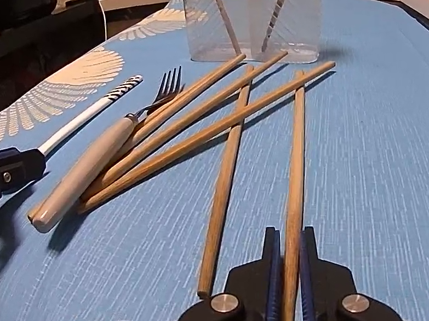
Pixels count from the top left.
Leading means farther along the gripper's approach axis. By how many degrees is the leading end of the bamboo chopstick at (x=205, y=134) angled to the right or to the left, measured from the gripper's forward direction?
To the right by 38°.

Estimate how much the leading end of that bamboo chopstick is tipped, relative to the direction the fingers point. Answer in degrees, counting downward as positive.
-20

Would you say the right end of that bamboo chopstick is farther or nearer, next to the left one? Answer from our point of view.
Farther.

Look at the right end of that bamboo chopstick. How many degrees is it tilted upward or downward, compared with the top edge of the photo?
Upward by 30°.

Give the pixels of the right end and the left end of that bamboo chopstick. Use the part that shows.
(x=335, y=63) and (x=80, y=212)

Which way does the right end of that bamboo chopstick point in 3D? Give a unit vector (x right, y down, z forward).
x=0.72, y=-0.47, z=0.52

